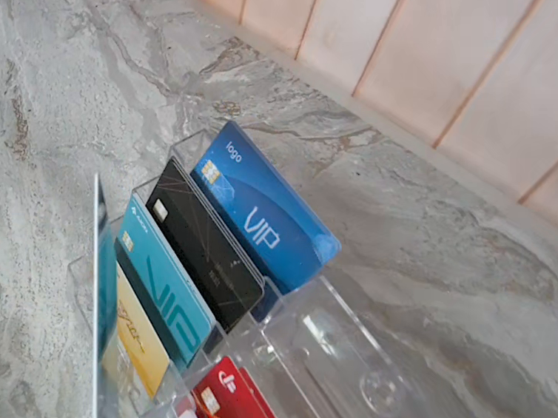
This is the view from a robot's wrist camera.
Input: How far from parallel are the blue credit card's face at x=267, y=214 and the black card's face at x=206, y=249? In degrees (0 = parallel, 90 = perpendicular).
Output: 8°.
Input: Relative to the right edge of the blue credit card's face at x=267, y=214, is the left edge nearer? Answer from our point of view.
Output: No.
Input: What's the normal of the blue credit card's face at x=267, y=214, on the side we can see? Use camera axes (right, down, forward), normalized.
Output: (-0.51, -0.03, -0.86)
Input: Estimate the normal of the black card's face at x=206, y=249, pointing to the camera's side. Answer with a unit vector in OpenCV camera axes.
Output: (-0.60, 0.07, -0.80)
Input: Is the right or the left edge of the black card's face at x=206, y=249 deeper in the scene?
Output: The left edge.
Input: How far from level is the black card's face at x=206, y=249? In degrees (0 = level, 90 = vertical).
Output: 62°.
